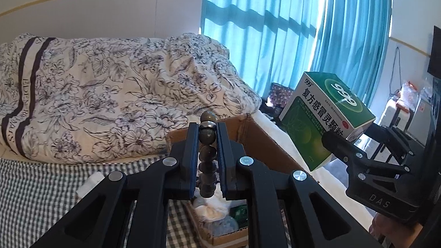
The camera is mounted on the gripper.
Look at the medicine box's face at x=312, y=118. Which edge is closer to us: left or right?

right

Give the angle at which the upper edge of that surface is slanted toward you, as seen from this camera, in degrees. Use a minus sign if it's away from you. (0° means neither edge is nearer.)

7

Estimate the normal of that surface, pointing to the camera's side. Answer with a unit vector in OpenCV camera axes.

x=-0.90, y=0.06, z=-0.43

